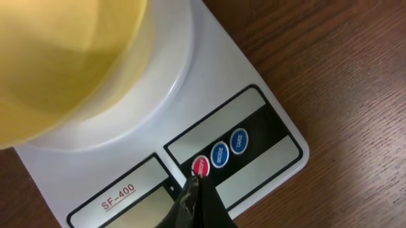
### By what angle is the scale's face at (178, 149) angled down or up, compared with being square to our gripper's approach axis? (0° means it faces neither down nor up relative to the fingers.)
Up by 28 deg.

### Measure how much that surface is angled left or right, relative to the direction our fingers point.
0 deg.

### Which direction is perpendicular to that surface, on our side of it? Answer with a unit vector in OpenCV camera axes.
[0.00, -0.03, -1.00]

